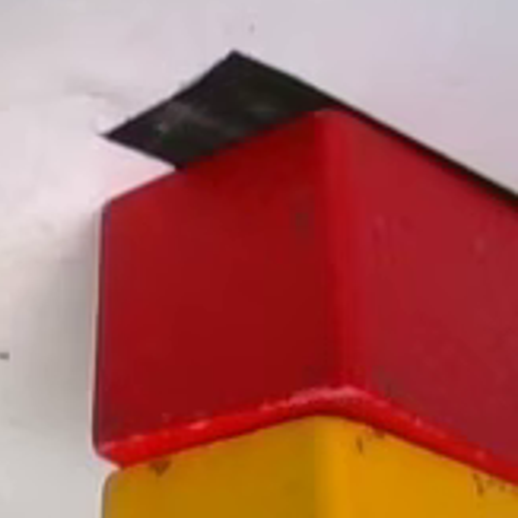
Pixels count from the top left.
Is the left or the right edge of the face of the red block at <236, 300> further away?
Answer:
Left
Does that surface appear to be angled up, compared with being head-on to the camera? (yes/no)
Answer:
Yes
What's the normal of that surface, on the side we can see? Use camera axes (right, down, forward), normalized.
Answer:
(-0.64, -0.39, -0.66)
